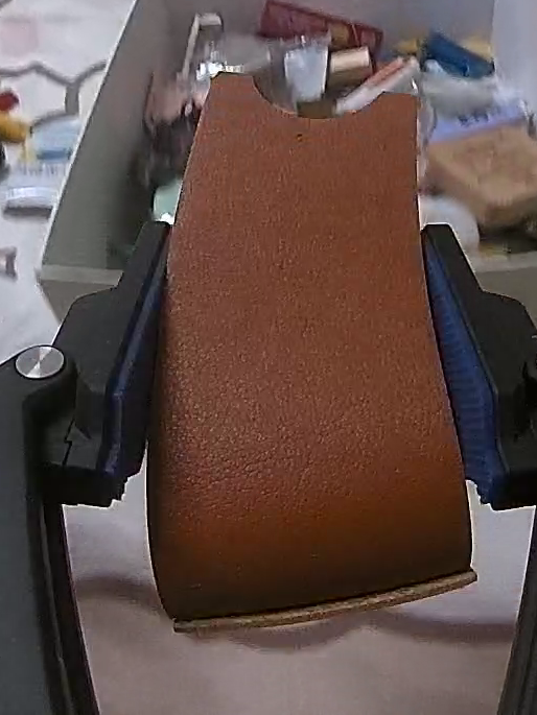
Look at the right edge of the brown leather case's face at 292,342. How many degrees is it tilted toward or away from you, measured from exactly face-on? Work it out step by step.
Normal (right, down, forward): [-0.03, -0.44, -0.90]
Result: 0 degrees.
